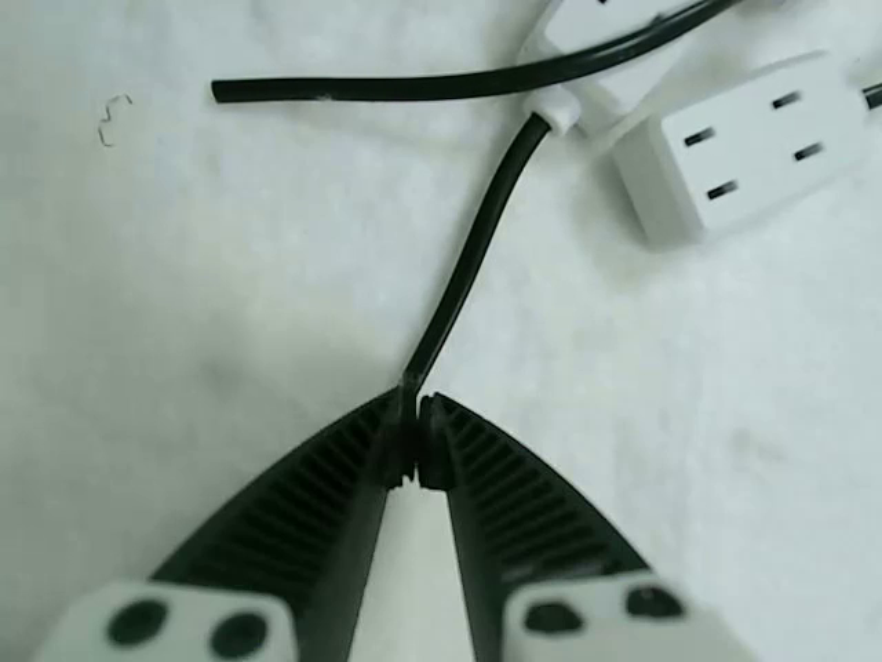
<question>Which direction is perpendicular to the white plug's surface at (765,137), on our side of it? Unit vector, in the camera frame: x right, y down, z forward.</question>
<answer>(0.12, -0.05, -0.99)</answer>
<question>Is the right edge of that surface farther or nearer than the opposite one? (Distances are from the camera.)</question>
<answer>farther</answer>
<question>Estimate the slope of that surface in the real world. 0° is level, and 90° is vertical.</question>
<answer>2 degrees</answer>
